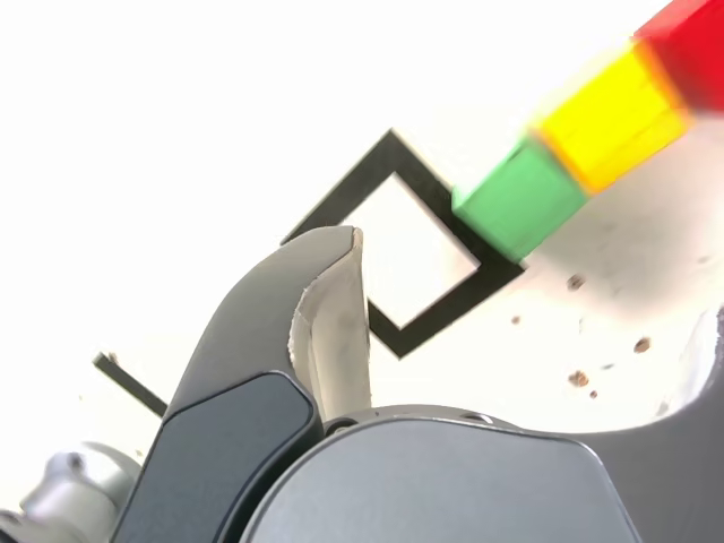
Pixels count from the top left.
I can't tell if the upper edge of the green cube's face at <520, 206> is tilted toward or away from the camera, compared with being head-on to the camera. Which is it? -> toward
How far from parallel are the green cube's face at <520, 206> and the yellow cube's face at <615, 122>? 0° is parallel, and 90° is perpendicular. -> 4°
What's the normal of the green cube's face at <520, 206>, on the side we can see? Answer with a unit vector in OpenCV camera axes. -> (-0.18, 0.44, -0.88)
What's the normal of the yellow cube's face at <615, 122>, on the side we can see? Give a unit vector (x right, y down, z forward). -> (-0.14, 0.39, -0.91)
